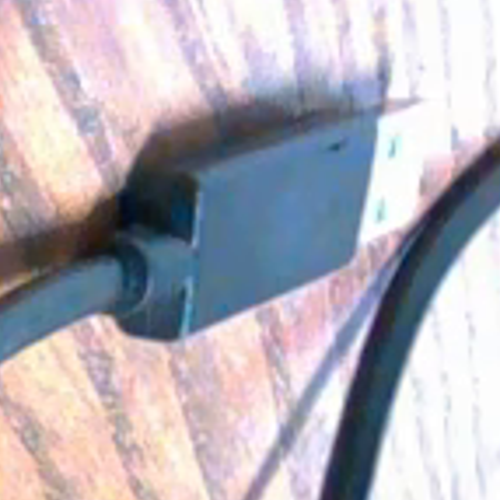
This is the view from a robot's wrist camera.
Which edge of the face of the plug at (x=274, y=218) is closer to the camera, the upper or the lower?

upper

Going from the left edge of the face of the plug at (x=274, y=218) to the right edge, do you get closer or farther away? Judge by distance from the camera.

farther away

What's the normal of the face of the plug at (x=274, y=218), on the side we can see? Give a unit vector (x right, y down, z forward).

x=0.88, y=0.22, z=-0.42

